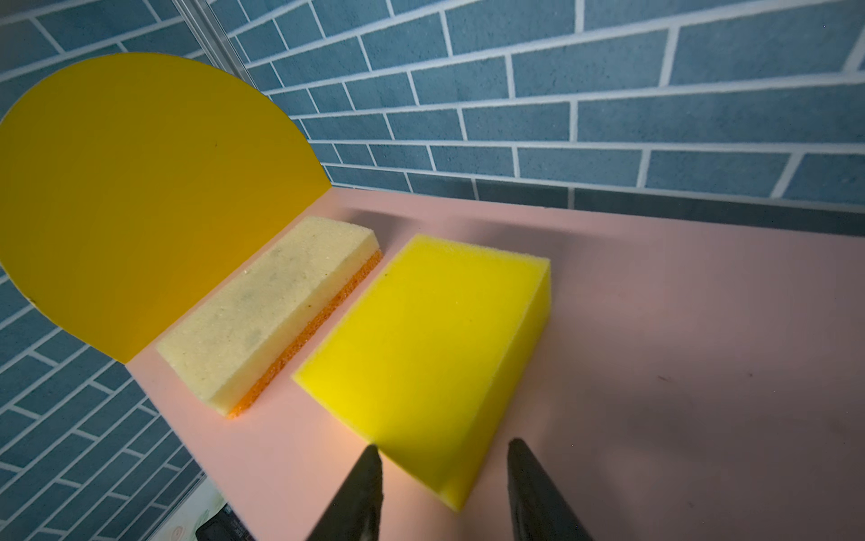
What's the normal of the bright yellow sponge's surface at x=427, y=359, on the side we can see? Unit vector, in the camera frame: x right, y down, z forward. (-0.24, -0.68, -0.70)
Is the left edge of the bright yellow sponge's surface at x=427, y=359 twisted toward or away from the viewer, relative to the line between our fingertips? Away.
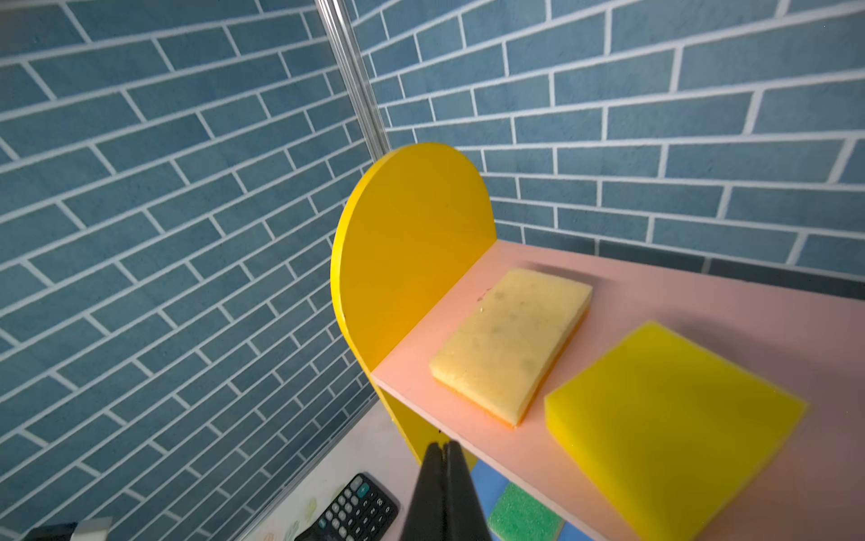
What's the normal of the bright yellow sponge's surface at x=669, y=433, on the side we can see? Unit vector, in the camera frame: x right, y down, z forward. (-0.30, -0.77, -0.57)
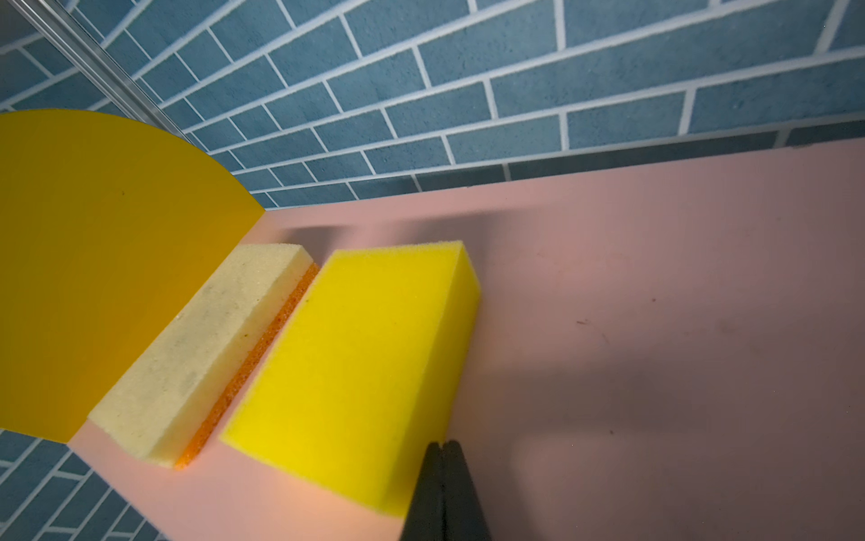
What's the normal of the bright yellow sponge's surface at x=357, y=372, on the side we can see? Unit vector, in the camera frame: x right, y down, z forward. (-0.35, -0.63, -0.69)
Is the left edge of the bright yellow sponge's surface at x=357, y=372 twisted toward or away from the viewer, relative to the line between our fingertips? Away.
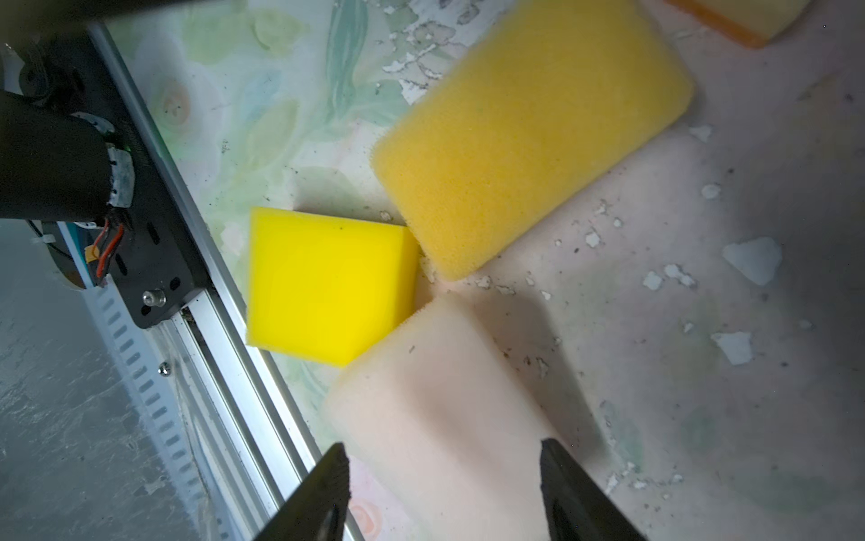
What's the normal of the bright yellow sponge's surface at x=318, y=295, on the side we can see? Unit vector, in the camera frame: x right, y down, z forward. (-0.25, 0.08, -0.97)
